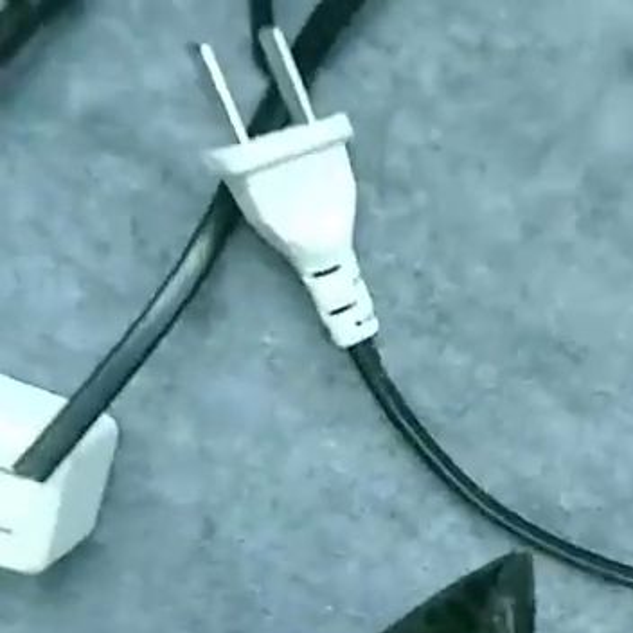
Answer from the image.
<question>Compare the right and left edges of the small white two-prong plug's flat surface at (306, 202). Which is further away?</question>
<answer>right</answer>
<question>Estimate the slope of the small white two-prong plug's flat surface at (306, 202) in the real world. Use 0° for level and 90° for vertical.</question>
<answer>26°</answer>
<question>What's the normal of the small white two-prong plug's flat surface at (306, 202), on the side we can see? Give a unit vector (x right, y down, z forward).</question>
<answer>x=0.19, y=0.24, z=-0.95</answer>
